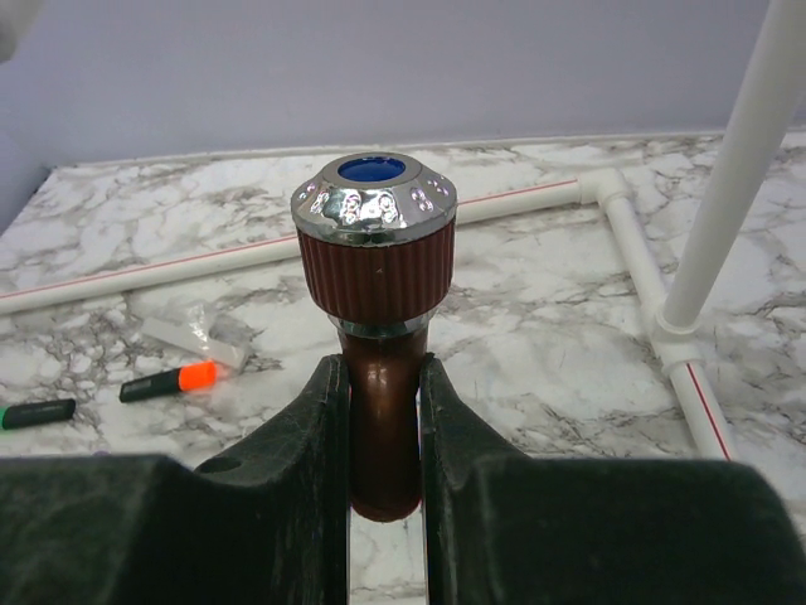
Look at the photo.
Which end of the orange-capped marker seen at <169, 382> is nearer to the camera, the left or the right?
right

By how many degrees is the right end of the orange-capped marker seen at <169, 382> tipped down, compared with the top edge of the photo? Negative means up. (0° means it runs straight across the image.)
-12

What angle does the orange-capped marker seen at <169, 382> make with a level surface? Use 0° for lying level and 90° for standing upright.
1°

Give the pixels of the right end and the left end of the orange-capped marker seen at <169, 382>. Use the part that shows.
<217, 372> and <118, 393>

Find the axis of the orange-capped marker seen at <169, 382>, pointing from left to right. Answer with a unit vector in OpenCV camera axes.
x=0.97, y=-0.22, z=-0.14

